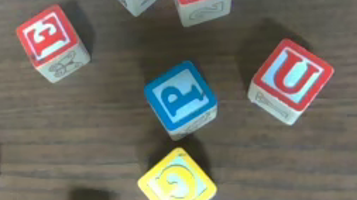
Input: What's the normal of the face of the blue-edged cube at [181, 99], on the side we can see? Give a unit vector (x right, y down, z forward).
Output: x=-0.08, y=-0.26, z=-0.96
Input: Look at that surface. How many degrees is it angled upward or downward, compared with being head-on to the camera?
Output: Upward by 15°.
